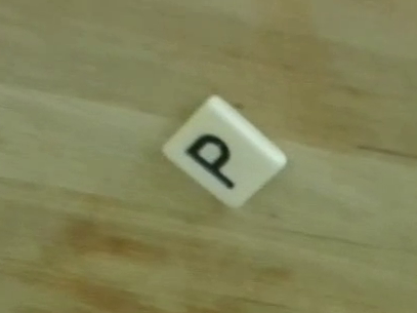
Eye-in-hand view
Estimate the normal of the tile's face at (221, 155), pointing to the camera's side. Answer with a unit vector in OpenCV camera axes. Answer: (-0.36, 0.42, -0.83)
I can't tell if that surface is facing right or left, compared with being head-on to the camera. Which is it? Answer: Left.
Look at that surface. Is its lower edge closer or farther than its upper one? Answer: Farther.
